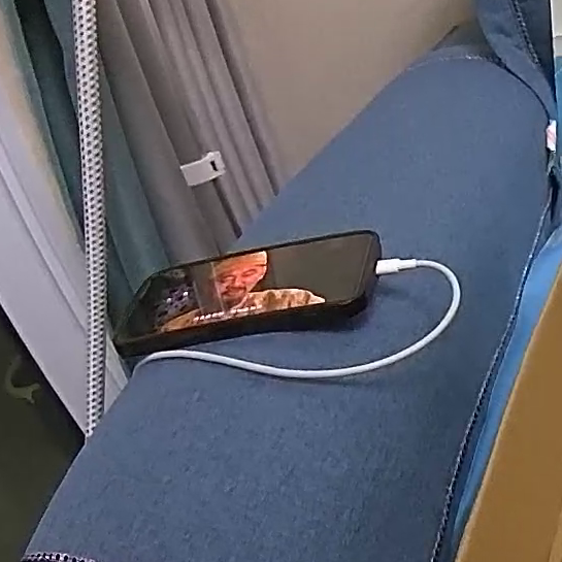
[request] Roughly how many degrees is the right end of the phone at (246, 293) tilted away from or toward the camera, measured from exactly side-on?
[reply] 21 degrees toward the camera.
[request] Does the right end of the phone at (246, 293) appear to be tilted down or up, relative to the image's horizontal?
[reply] Up.
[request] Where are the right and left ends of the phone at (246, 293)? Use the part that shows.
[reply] (382, 267) and (111, 326)
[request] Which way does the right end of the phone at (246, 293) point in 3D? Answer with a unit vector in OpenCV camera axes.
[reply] [0.94, -0.16, -0.30]
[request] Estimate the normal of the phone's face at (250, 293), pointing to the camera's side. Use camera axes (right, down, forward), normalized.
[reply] [-0.30, -0.81, -0.50]
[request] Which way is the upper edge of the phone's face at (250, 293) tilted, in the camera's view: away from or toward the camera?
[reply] Away from the camera.
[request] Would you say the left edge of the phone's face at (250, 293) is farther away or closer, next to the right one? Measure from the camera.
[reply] Farther away.
